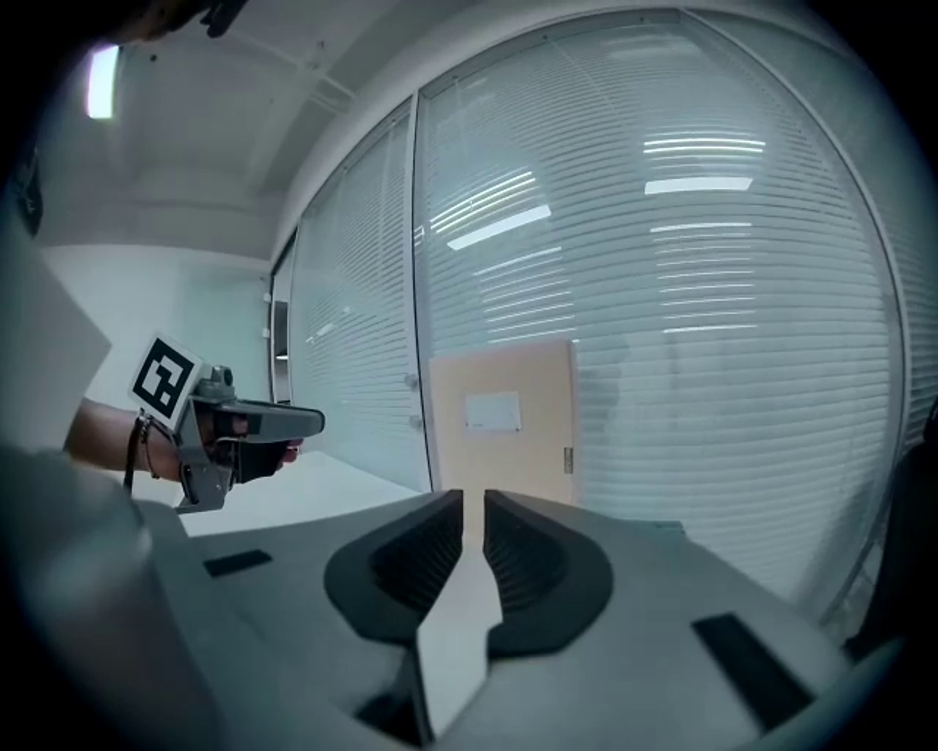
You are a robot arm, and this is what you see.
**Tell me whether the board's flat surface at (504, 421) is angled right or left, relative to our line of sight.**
Left.

